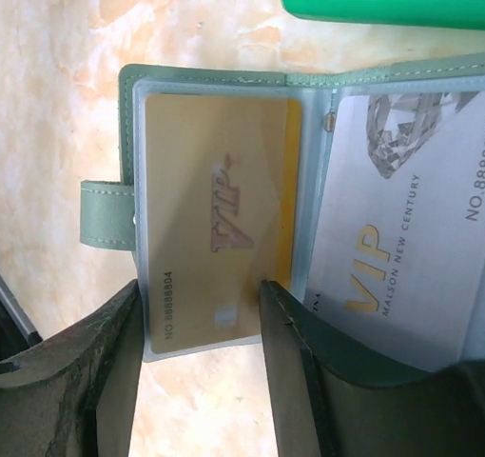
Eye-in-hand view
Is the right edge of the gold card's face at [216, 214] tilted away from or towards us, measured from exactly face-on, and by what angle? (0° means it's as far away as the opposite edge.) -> 23 degrees away
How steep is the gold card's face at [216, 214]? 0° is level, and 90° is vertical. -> 64 degrees
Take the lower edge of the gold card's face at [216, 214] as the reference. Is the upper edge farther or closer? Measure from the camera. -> closer
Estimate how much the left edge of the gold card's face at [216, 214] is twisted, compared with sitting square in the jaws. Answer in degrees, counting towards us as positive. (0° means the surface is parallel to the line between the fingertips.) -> 23
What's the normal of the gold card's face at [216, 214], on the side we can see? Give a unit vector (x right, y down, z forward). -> x=0.45, y=0.22, z=-0.87
